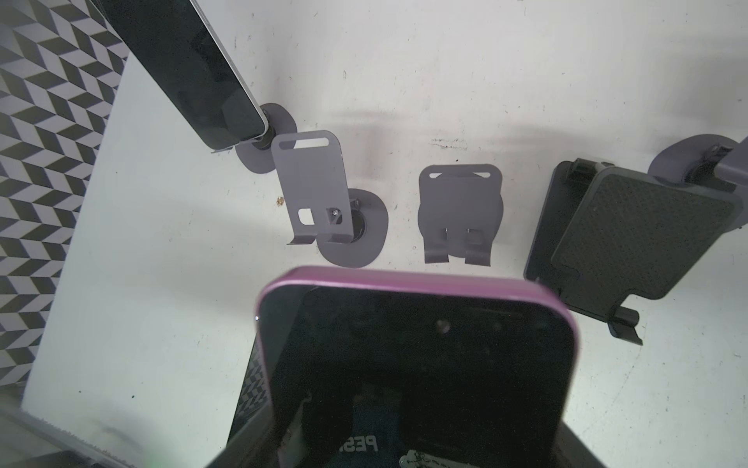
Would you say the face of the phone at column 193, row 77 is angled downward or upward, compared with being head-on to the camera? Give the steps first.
Normal (right, down, forward): x=0.13, y=0.66, z=-0.74
Result: down
